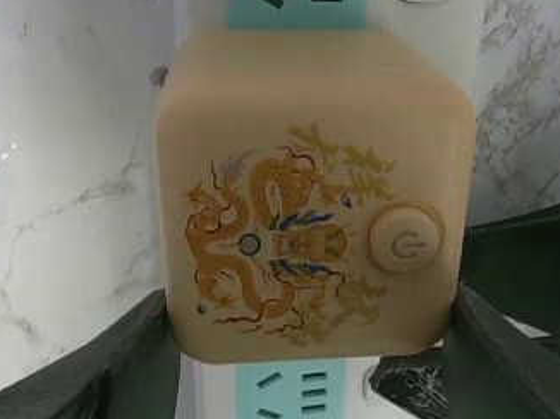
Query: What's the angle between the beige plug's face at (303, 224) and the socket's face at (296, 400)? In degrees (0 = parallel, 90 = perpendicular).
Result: 5 deg
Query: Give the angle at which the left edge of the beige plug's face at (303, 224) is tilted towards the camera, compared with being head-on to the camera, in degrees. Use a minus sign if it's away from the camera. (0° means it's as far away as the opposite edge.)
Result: 7
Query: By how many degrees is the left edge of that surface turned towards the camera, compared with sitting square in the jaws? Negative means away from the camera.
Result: 8
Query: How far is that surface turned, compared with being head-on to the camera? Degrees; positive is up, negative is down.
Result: -22
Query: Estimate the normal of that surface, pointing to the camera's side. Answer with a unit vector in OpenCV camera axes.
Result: (0.08, 0.35, -0.93)
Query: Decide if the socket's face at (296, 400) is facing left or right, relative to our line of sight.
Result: right
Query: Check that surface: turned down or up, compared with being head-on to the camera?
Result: down
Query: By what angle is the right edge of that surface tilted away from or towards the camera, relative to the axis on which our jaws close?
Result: away by 11 deg
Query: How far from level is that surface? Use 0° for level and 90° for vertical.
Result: 8 deg
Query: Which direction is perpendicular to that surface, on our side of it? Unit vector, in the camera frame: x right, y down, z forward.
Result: (0.14, 0.40, -0.90)
